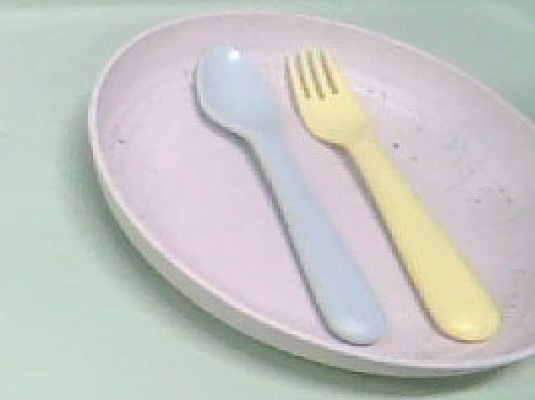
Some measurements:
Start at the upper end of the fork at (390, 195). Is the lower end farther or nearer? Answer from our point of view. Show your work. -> Ends: lower (483, 339); upper (299, 54)
Axis, upper to lower (right, down, forward): x=0.37, y=0.68, z=-0.63
Result: nearer
